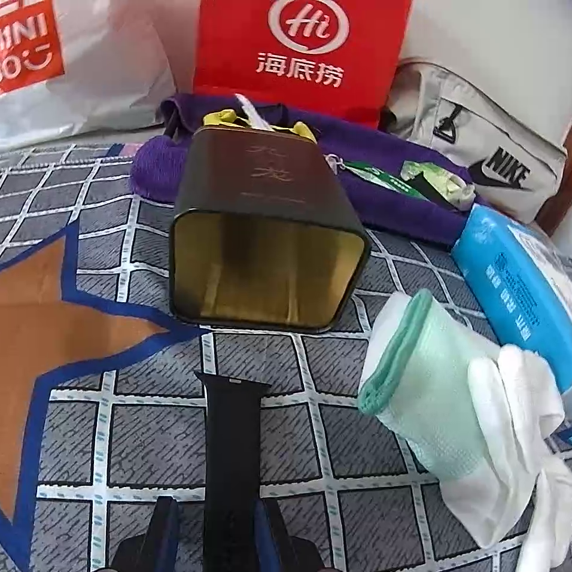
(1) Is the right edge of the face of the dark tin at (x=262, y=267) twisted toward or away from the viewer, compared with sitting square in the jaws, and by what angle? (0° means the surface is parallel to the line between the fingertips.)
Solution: 2° toward.
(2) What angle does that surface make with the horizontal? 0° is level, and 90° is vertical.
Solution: 89°.
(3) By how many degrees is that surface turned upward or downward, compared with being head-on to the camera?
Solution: 40° down.
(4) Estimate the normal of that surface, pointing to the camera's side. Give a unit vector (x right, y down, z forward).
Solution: x=0.09, y=0.68, z=-0.73
